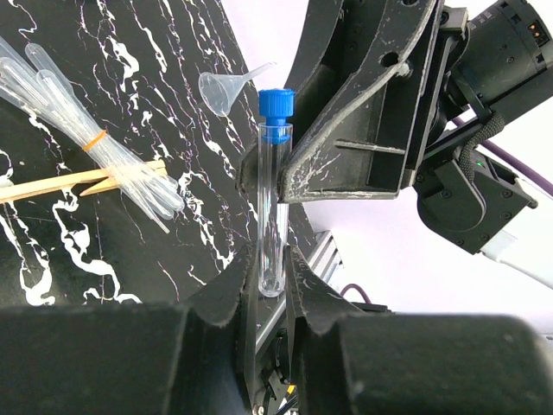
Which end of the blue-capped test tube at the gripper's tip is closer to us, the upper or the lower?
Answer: the upper end
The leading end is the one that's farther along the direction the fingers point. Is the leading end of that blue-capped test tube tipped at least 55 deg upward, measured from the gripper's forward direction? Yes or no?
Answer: yes
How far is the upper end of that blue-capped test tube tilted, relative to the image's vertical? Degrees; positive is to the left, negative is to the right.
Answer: -1
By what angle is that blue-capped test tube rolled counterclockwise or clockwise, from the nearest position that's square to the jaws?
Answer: clockwise by 1 deg
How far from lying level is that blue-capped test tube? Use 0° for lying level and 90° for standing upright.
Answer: 25 deg
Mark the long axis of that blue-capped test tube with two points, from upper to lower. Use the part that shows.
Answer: 273,89 and 270,297
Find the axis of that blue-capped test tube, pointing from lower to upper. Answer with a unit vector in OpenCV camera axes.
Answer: [0.02, -0.92, -0.38]
